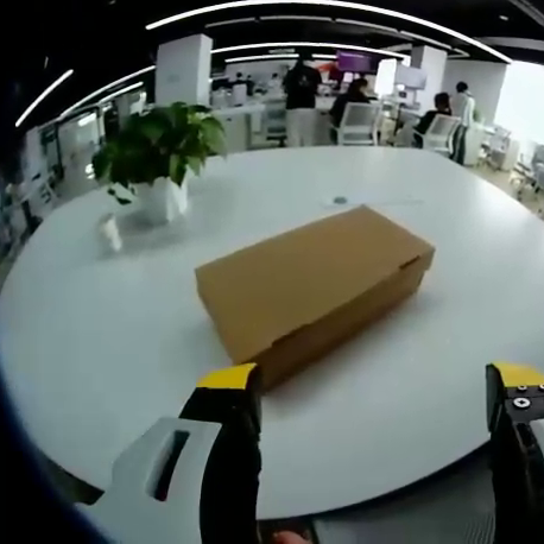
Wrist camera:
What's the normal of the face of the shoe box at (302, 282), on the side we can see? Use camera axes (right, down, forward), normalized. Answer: [-0.14, -0.74, -0.66]
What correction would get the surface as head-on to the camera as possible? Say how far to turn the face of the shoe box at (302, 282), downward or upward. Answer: Turn it down by 45°
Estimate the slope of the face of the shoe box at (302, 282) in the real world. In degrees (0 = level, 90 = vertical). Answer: 0°
